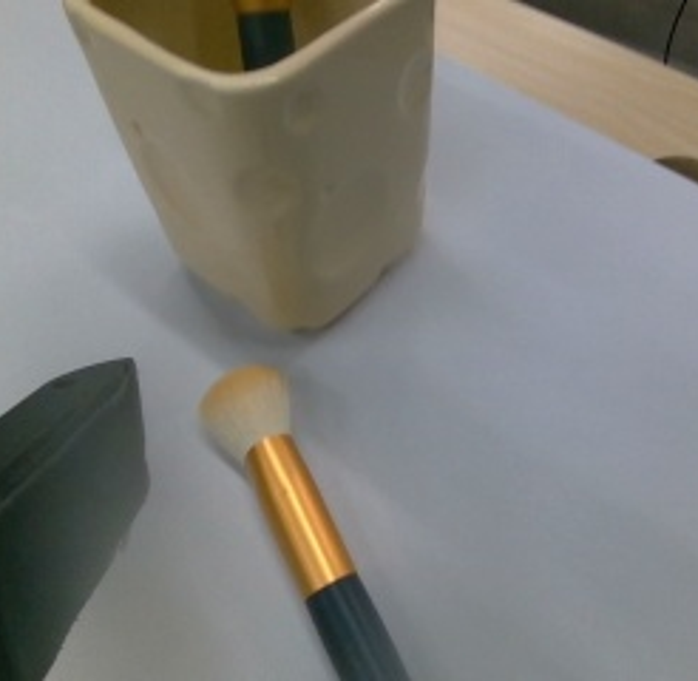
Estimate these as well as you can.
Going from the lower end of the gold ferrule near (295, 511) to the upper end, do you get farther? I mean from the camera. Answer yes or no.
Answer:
Yes
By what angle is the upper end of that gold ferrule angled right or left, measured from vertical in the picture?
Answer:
Left by 24 deg
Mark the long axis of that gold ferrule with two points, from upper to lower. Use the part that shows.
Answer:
(263, 439) and (328, 586)
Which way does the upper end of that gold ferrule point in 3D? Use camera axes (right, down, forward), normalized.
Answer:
x=-0.43, y=-0.80, z=0.41
